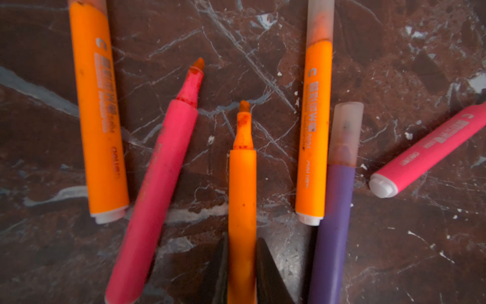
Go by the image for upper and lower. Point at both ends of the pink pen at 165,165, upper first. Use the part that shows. 200,57 and 119,303
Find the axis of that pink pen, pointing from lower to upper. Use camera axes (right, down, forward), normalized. [0.30, -0.95, 0.09]
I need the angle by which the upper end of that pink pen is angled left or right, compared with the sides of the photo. right by 18 degrees
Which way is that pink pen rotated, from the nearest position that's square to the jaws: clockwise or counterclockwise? clockwise
